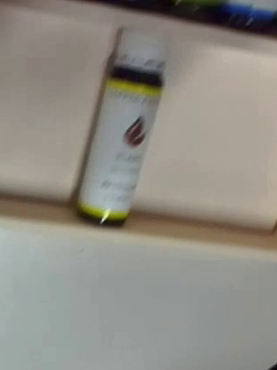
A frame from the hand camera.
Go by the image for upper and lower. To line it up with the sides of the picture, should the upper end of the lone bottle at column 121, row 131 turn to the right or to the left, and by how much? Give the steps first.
Ends: upper column 147, row 31; lower column 97, row 223
Result: turn it 15 degrees left
